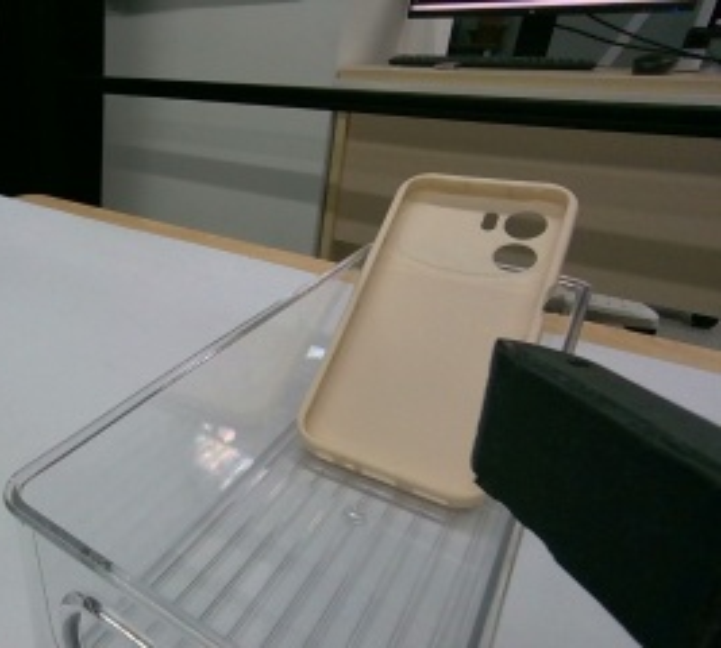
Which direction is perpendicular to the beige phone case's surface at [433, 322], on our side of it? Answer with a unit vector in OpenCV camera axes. x=0.00, y=-0.57, z=-0.82
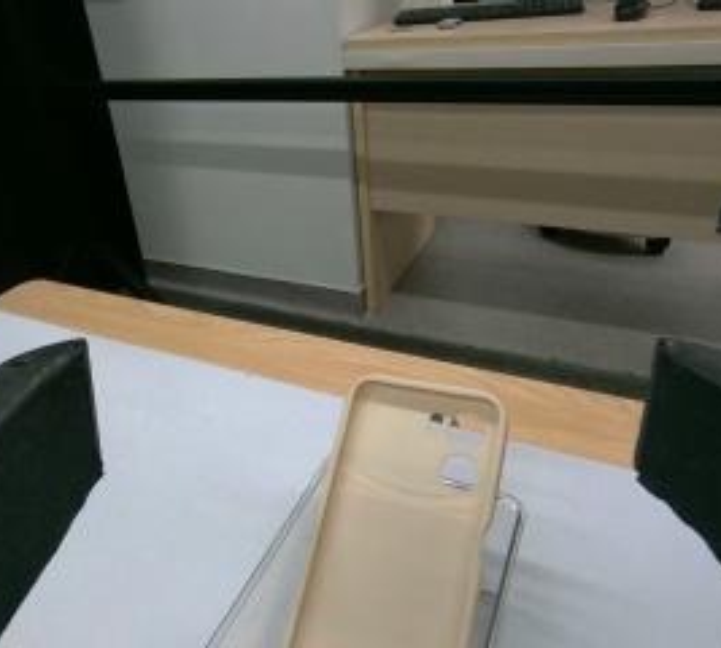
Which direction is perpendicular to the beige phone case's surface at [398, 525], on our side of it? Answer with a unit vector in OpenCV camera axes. x=-0.19, y=-0.44, z=-0.88
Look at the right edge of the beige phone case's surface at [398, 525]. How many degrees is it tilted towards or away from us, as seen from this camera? Towards by 8 degrees.
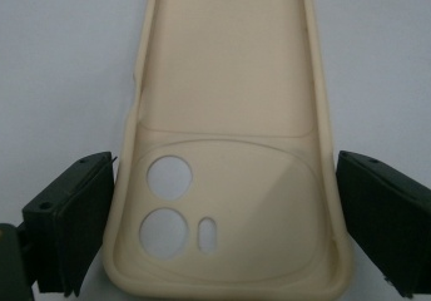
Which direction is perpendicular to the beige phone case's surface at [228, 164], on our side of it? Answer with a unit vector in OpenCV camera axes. x=0.07, y=-0.37, z=-0.93
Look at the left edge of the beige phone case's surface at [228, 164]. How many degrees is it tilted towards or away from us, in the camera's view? Towards by 7 degrees.
